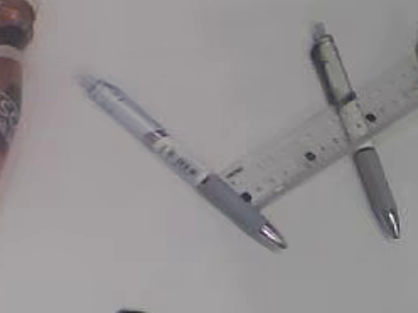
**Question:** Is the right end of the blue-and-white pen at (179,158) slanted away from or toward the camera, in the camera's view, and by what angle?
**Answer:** 2° toward

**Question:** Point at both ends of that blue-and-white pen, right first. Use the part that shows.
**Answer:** (282,249) and (84,75)

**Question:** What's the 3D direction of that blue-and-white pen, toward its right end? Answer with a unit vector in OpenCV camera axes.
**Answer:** [0.73, 0.68, -0.02]

